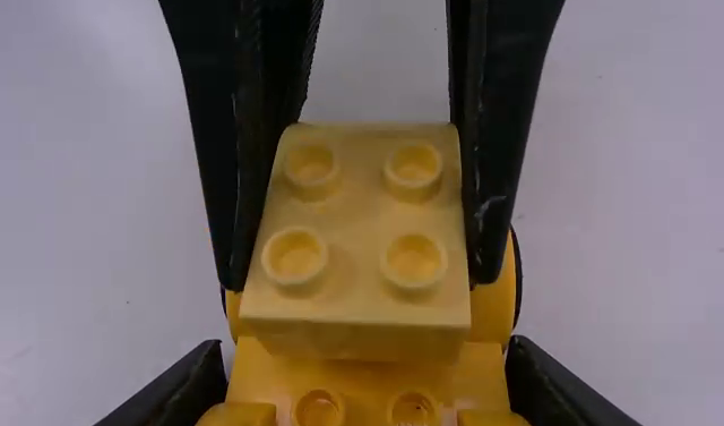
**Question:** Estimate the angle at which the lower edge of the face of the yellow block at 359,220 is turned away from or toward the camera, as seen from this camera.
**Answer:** Toward the camera by 29°.

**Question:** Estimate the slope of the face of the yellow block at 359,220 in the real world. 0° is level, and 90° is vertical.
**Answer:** 6°.

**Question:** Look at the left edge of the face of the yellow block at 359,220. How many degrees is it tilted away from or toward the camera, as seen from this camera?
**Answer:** Away from the camera by 4°.

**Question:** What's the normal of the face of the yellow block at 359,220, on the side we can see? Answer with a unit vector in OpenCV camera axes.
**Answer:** (-0.05, -0.50, -0.87)

